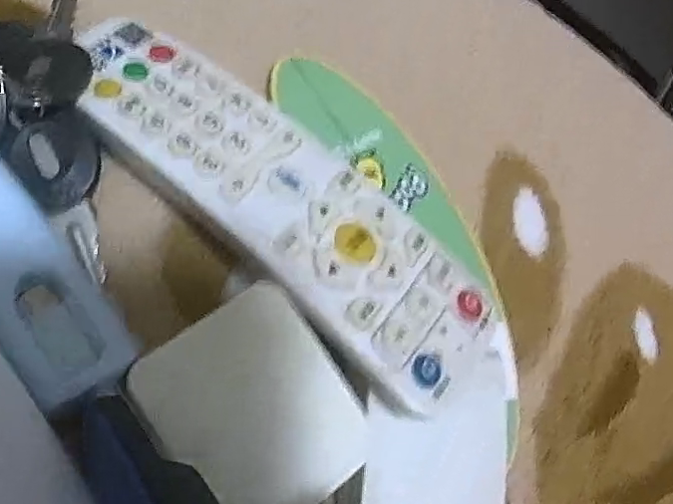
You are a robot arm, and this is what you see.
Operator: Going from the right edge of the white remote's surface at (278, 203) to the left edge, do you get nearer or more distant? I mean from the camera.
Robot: nearer
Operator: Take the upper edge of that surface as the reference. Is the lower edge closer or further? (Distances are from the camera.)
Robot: closer
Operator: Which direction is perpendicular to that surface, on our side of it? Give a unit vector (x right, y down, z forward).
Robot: (0.29, -0.51, -0.81)
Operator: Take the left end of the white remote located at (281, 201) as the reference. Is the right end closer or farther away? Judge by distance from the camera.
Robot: closer
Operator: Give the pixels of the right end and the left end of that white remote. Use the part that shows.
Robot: (460, 386) and (76, 41)
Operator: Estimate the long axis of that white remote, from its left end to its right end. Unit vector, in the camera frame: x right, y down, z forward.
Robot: (0.75, 0.65, -0.14)
